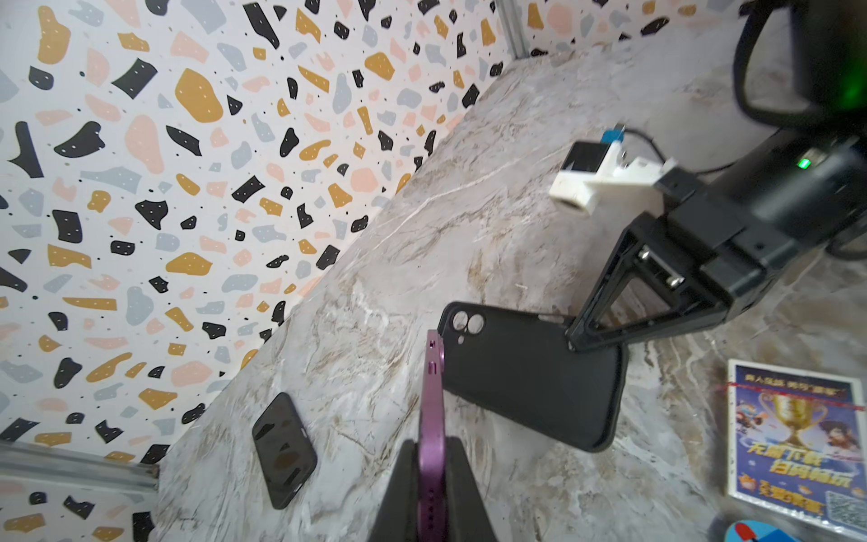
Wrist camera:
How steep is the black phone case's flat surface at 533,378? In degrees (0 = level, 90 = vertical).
6°
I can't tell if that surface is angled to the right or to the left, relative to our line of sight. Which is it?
left
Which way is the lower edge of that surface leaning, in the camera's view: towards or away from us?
towards
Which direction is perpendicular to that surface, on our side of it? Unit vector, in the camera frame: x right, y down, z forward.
[-0.53, -0.49, -0.69]
